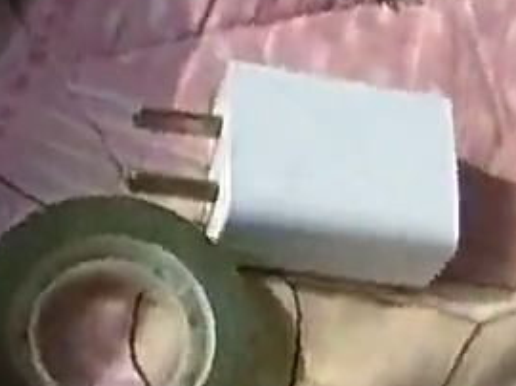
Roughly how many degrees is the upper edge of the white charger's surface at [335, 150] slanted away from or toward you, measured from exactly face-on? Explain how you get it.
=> Normal (right, down, forward): x=0.21, y=-0.41, z=-0.89
Result: away from me by 27 deg
